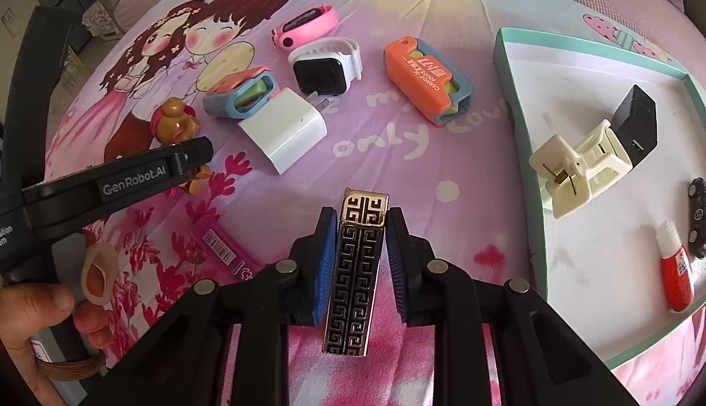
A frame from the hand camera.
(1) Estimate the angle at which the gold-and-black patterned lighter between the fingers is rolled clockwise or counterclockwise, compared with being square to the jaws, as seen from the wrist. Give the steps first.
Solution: Ends: upper column 366, row 191; lower column 342, row 355
Axis, lower to upper (right, down, forward): [0.14, -0.98, 0.10]
Fingers: [0.01, -0.46, 0.89]
Result: CW by 9 degrees
